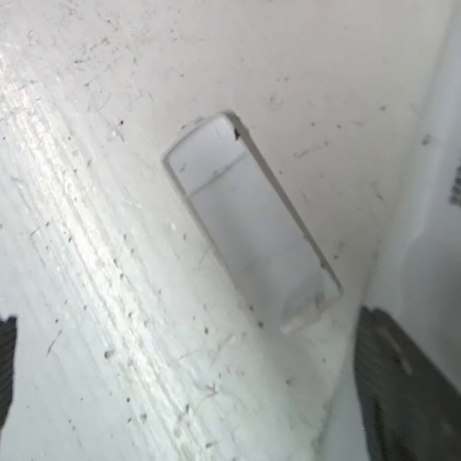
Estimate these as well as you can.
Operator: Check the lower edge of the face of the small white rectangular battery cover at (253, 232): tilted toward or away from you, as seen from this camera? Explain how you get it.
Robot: Normal (right, down, forward): [-0.15, 0.24, -0.96]
Result: Away.
